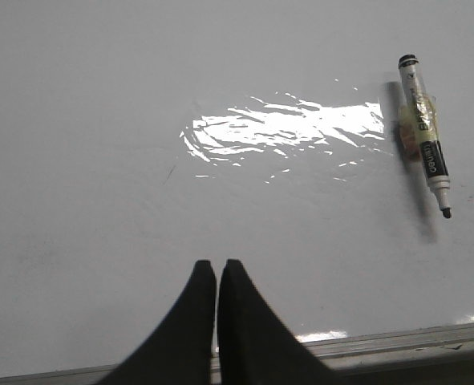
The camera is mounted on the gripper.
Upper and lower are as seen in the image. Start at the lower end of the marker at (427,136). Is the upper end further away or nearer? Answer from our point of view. Further away
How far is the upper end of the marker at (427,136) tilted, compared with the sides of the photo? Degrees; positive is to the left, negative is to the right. 14
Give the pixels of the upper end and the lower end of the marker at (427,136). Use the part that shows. (406,54) and (447,218)
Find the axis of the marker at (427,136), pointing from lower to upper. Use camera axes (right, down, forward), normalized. x=-0.05, y=-0.95, z=0.32
